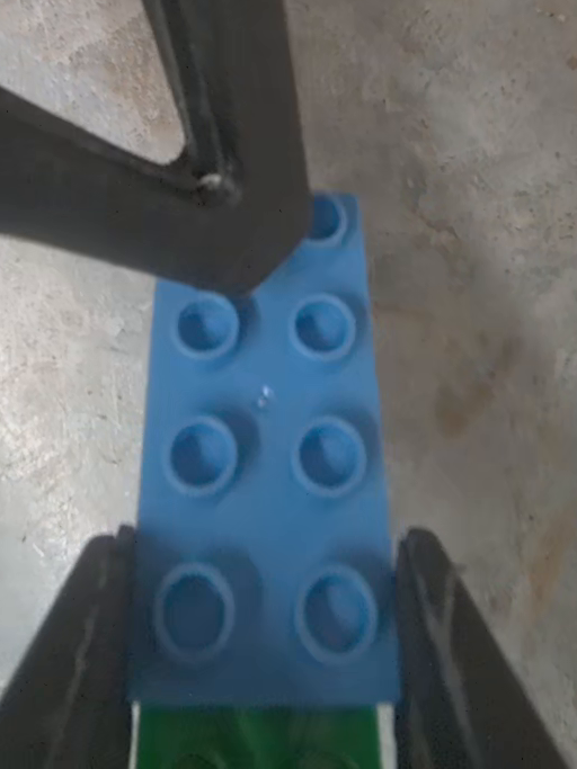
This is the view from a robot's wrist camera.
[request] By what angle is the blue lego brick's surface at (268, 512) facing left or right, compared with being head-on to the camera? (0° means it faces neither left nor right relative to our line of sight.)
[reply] right by 1 degree
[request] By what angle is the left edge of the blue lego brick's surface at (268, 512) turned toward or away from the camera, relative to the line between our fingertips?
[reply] 0 degrees
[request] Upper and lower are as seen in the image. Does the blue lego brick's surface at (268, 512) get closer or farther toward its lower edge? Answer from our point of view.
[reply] closer
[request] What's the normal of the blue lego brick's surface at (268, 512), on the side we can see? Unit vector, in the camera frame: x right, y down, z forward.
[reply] [0.04, -0.34, -0.94]
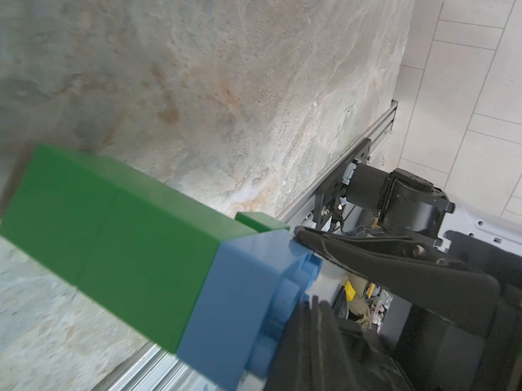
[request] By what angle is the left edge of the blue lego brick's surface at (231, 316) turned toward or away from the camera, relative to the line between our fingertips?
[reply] away from the camera by 3 degrees
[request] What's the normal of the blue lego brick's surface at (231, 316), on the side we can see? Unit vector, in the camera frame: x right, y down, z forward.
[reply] [-0.22, -0.03, -0.97]
